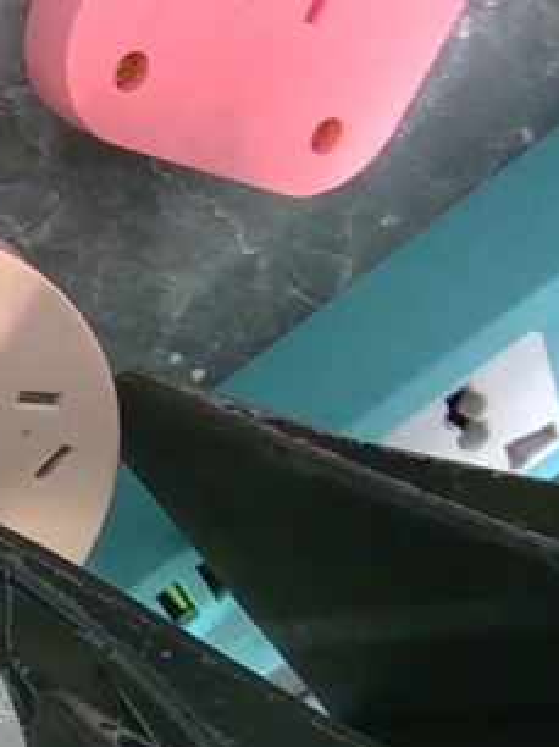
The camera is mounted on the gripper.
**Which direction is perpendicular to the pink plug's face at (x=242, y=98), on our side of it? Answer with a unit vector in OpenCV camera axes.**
[0.56, 0.45, -0.69]

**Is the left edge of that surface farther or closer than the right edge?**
closer

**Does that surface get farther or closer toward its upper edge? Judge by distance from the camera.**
closer

